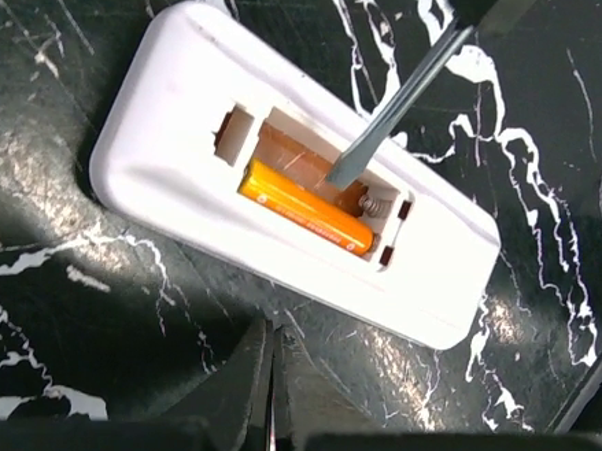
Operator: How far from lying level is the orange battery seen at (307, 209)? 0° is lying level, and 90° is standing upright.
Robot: 1°.
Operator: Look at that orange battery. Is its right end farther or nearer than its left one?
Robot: Farther.
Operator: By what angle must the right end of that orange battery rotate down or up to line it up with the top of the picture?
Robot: Turn it up by 29°.
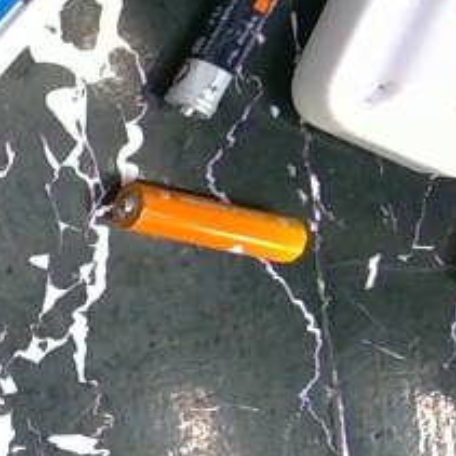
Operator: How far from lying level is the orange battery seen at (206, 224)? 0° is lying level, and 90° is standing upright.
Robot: 2°.
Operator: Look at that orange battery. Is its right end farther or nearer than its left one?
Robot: Farther.
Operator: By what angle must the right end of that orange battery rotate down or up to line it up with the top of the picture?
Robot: Turn it up by 13°.
